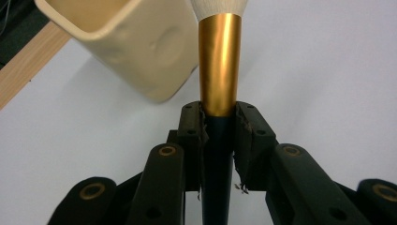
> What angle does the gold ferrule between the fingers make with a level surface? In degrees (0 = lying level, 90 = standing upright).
32 degrees
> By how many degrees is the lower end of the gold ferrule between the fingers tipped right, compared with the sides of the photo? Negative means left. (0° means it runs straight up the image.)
-1
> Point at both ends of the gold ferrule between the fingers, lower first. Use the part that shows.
(x=218, y=115) and (x=219, y=13)
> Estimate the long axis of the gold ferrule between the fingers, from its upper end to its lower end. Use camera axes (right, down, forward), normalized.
[0.01, 0.97, 0.24]
